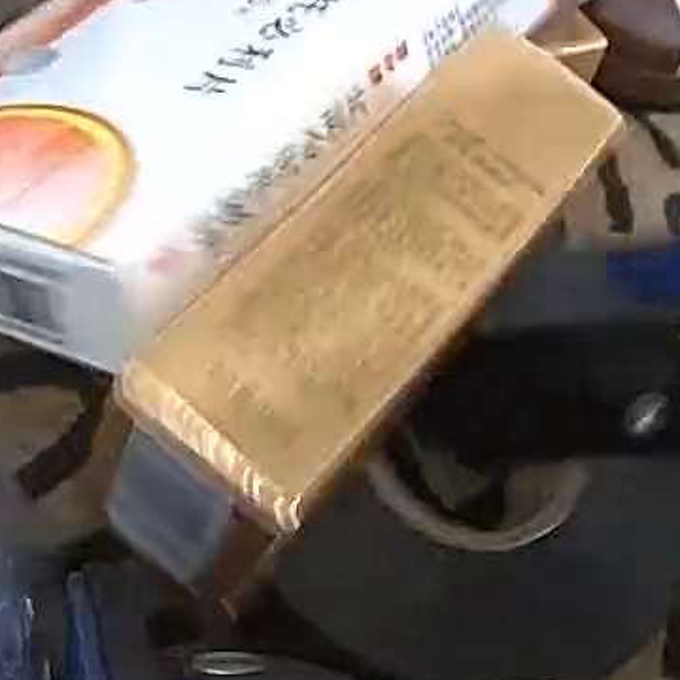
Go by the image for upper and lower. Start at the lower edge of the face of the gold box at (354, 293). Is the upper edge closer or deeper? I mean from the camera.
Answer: deeper
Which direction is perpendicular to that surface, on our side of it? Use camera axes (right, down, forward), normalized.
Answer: x=0.24, y=-0.57, z=-0.79
